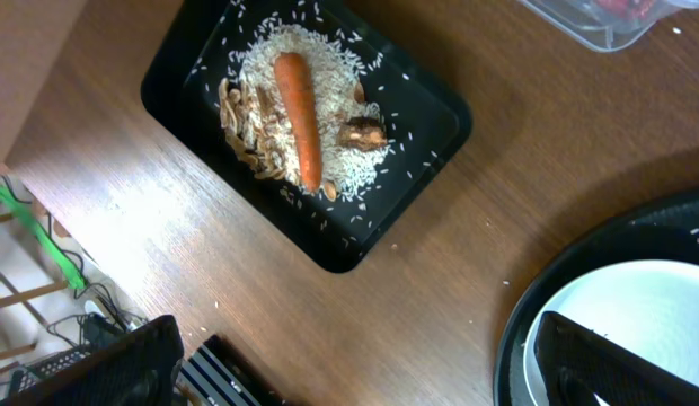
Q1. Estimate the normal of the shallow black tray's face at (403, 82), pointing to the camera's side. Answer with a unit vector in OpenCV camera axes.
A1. x=-0.27, y=0.16, z=-0.95

